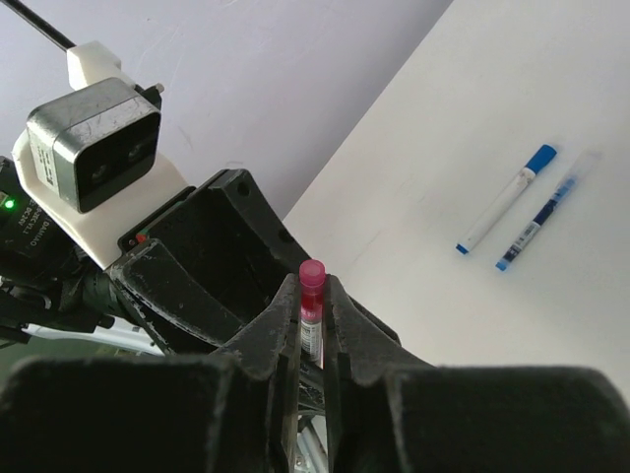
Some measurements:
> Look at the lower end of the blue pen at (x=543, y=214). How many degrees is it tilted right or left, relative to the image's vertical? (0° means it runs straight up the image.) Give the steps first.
Ends: lower (x=499, y=269); upper (x=593, y=152)
Result: 39 deg left
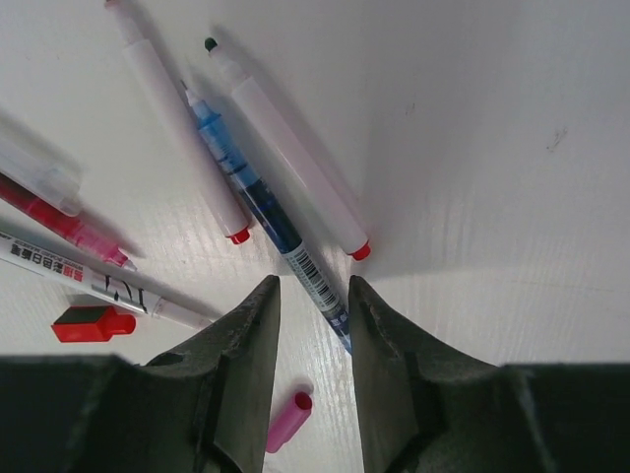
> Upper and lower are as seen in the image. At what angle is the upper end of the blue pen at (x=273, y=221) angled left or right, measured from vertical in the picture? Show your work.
Ends: upper (x=182, y=85); lower (x=358, y=347)
Result: 34 deg left
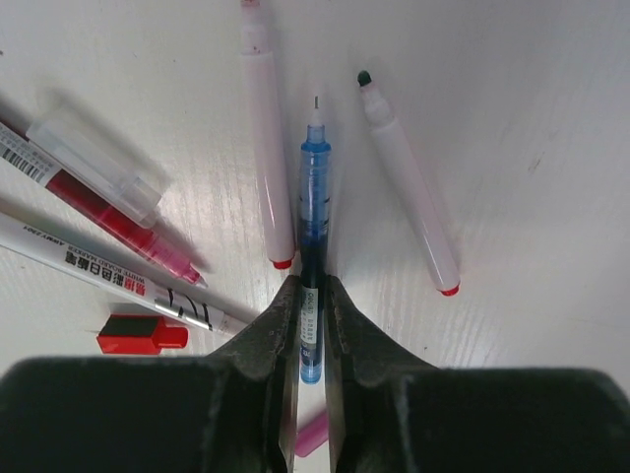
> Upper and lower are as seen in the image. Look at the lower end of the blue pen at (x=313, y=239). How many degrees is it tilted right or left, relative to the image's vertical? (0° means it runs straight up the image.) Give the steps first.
Ends: lower (x=311, y=383); upper (x=315, y=97)
Result: 1 deg left
